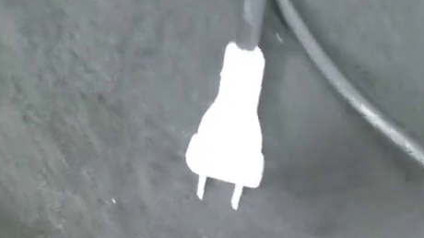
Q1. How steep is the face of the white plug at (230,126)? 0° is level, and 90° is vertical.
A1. 7 degrees

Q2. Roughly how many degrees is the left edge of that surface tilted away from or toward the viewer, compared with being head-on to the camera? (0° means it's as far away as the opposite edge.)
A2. 0 degrees

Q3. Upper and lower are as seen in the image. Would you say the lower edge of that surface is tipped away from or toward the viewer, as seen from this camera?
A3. Away

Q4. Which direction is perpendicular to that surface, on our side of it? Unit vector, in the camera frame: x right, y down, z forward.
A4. [-0.04, 0.30, -0.95]

